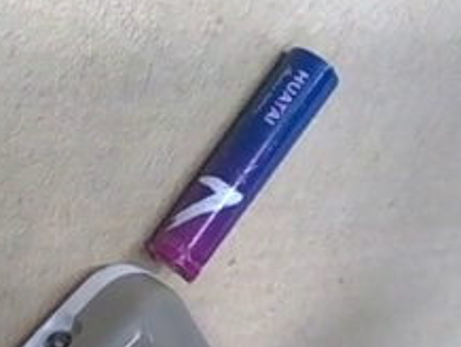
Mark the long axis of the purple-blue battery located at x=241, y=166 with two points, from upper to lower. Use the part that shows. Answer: x=321, y=58 and x=167, y=265
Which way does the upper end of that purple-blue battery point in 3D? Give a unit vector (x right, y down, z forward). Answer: x=0.59, y=-0.78, z=0.22
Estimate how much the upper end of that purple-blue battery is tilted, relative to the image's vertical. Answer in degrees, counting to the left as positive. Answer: -37
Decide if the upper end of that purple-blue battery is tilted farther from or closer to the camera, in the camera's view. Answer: farther
